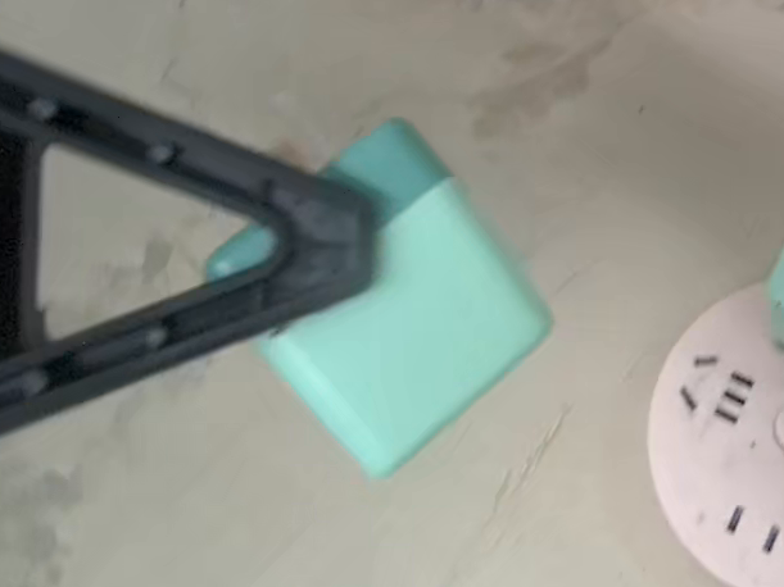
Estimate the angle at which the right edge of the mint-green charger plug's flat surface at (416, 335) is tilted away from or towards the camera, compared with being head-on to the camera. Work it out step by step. Normal (right, down, forward): x=-0.03, y=0.12, z=-0.99
Result: 0 degrees
